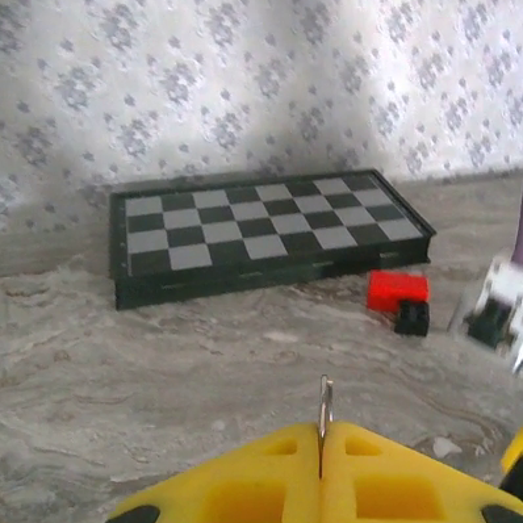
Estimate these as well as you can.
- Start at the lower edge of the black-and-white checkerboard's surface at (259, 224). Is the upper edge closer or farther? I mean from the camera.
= farther
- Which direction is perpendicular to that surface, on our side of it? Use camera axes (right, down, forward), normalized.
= x=-0.01, y=-0.82, z=-0.57
